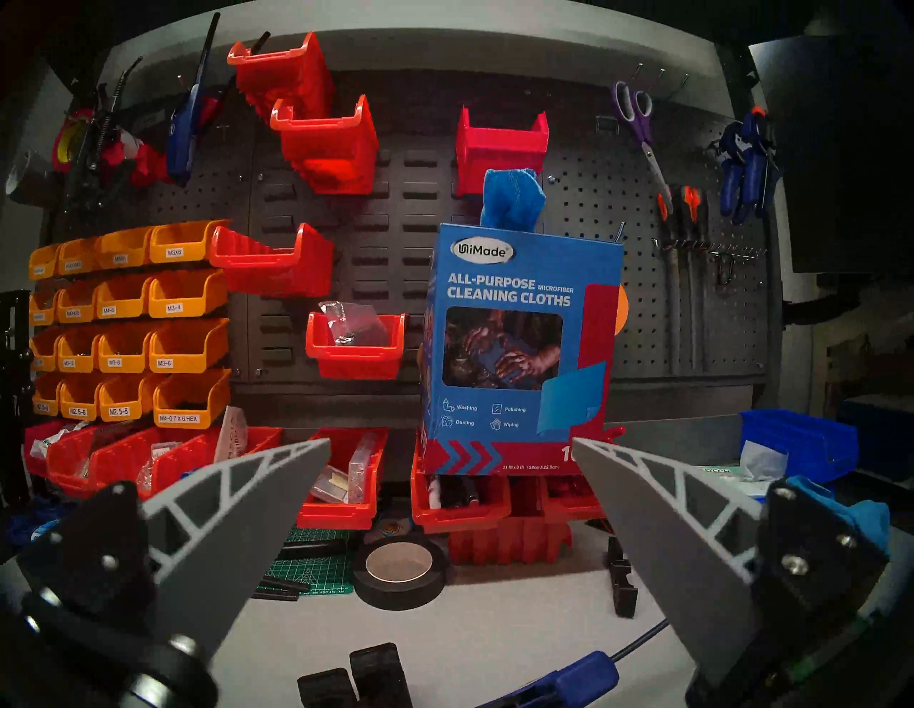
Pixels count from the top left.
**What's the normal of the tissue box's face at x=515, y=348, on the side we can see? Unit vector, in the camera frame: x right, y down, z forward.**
[0.12, 0.12, -0.99]

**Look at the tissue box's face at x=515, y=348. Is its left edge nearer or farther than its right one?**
nearer

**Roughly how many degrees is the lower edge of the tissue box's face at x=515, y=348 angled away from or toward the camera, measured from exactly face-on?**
away by 7°

